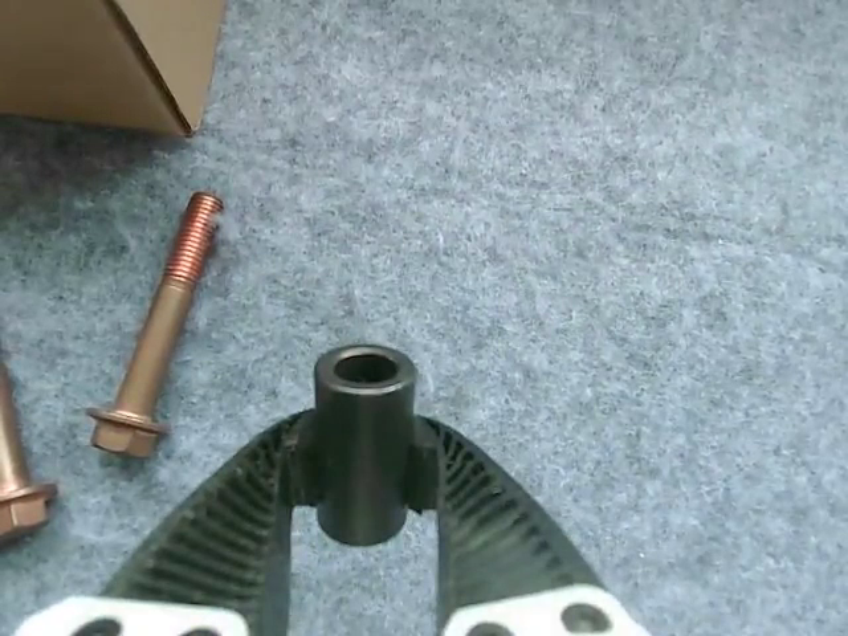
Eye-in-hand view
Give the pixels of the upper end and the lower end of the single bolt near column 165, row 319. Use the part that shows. column 210, row 193 and column 117, row 453
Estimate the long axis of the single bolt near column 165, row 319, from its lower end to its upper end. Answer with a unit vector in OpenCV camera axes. x=0.21, y=-0.94, z=0.28
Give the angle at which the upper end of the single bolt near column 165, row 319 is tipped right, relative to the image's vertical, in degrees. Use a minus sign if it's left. 20
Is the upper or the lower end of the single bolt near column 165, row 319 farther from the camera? upper
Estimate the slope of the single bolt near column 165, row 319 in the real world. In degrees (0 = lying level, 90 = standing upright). 5 deg
